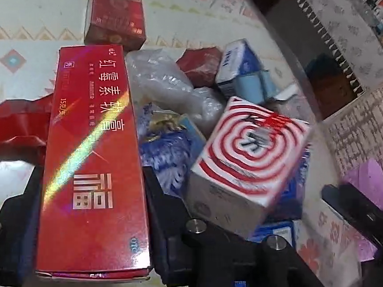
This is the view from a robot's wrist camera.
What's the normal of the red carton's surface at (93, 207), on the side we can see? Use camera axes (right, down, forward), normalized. [0.20, -0.60, -0.77]
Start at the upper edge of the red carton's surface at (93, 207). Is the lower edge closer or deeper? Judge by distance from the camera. Closer
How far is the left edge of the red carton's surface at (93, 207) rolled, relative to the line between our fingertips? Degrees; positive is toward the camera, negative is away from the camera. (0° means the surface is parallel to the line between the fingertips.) -4
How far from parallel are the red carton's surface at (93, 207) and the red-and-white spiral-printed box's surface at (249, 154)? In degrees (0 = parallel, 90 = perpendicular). 13 degrees
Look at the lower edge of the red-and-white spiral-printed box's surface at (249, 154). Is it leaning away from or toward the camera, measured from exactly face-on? Toward
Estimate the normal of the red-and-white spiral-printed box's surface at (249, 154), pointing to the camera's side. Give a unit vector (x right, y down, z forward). [-0.01, -0.66, -0.75]
